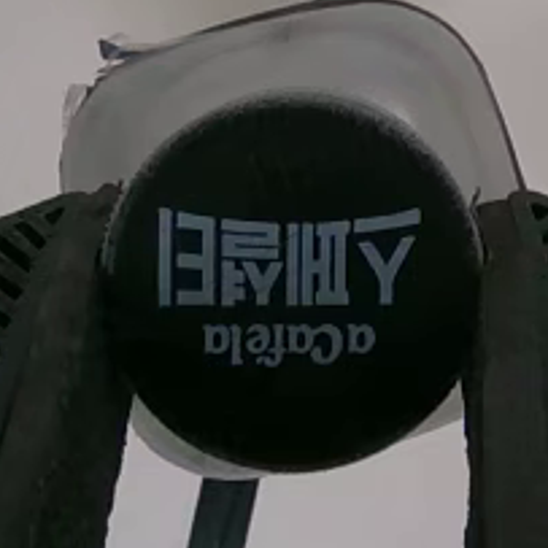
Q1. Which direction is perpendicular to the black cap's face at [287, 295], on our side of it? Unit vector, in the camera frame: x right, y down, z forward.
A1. x=-0.09, y=0.19, z=-0.98

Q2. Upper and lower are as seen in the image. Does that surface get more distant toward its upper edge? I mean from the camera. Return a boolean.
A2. false

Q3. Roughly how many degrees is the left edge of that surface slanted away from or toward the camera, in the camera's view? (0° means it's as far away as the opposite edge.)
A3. away by 4 deg

